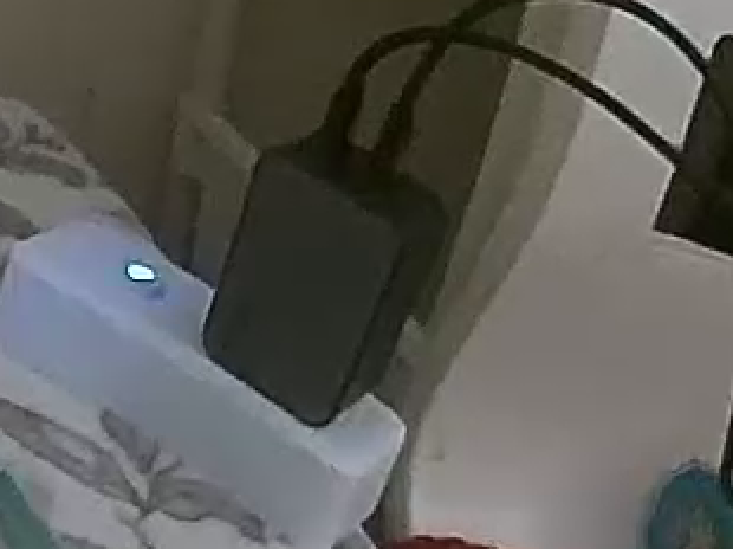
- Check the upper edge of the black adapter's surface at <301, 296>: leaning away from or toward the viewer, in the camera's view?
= toward the viewer
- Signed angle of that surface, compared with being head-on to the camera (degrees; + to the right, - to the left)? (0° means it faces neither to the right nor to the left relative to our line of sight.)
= -24
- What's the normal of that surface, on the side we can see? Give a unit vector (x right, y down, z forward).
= [-0.35, 0.28, -0.90]
